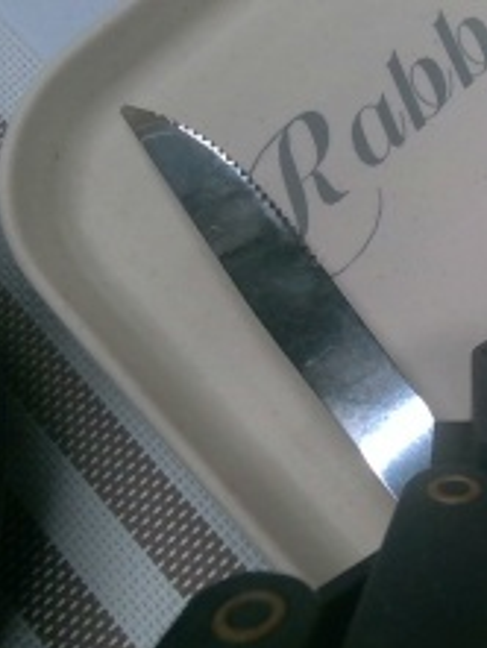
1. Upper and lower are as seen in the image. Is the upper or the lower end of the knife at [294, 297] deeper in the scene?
upper
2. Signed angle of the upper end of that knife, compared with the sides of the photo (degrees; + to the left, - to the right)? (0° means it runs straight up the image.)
37
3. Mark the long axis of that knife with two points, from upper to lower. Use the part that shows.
[144, 94] and [425, 472]
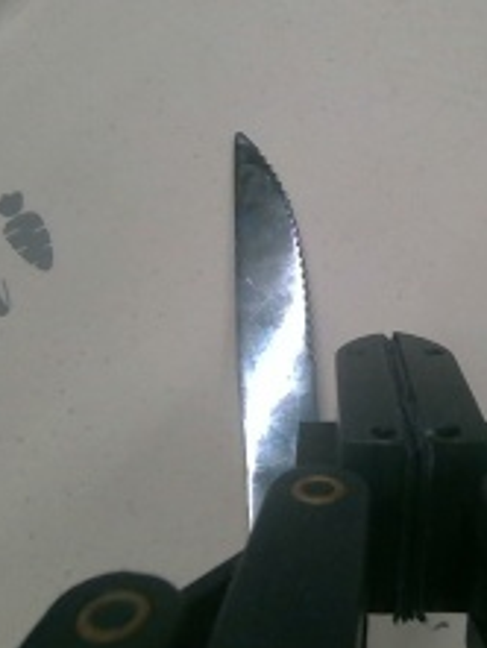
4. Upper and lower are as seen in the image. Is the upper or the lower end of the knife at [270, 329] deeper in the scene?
upper
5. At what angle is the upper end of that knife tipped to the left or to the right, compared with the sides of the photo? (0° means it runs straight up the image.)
2° left
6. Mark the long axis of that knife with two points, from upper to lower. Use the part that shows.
[264, 132] and [277, 521]
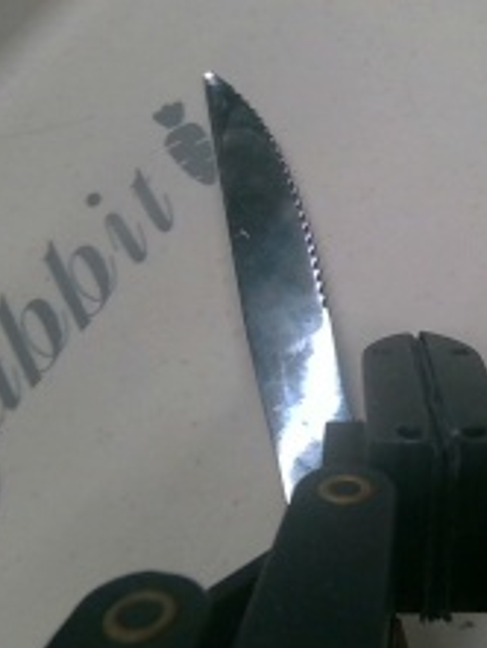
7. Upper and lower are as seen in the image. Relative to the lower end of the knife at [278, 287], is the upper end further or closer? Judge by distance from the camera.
further
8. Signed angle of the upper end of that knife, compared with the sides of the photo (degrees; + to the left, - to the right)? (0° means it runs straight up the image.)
12
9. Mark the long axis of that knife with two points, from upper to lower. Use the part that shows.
[231, 70] and [322, 489]
